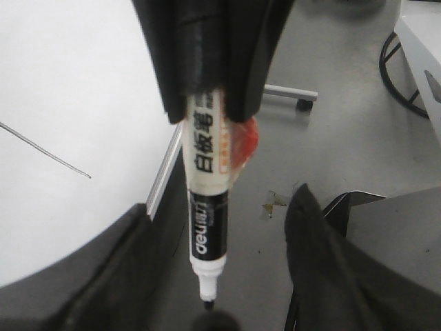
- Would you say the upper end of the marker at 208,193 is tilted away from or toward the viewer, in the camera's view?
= toward the viewer
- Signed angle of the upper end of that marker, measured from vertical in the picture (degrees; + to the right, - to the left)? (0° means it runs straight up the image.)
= 0
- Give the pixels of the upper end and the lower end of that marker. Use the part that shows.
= 208,88 and 208,308
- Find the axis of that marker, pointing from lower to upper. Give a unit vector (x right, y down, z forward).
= [0.01, -0.91, -0.42]
